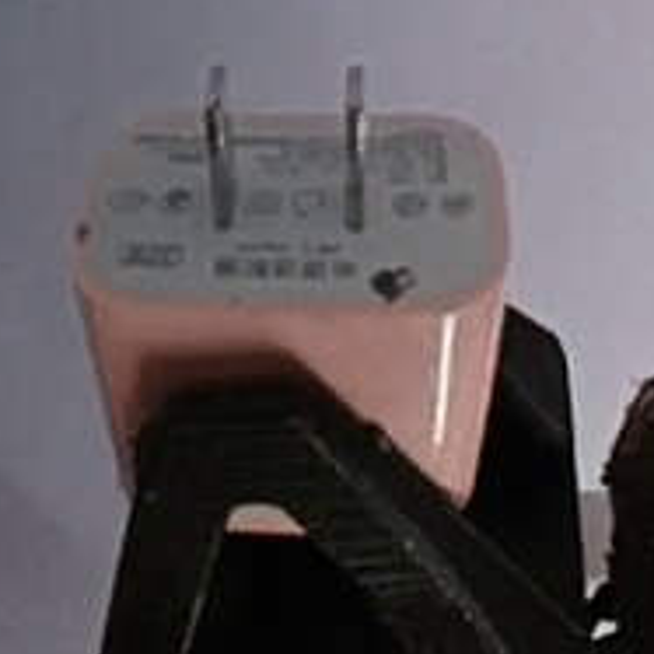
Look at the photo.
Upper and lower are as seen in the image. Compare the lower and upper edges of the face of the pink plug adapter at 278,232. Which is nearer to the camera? The lower edge.
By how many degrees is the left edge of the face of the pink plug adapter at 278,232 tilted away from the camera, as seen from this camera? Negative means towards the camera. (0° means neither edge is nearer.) 0
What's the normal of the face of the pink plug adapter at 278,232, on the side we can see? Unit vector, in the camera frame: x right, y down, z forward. [0.03, -0.42, -0.91]
